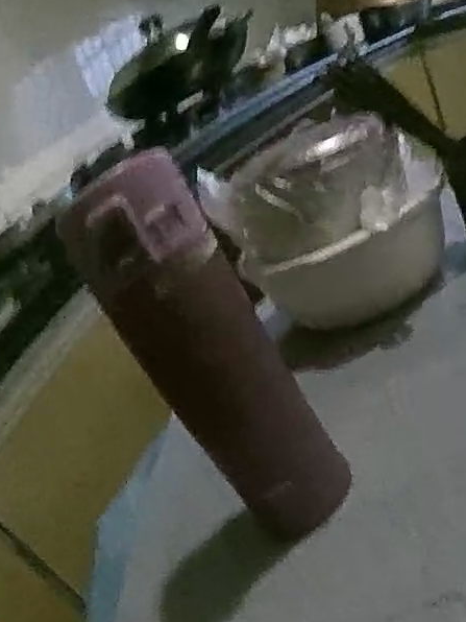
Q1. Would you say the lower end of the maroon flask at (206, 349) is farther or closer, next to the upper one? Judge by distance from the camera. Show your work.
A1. Ends: lower (320, 524); upper (110, 169)
Axis, upper to lower (right, down, forward): (0.48, 0.80, 0.35)
Result: farther

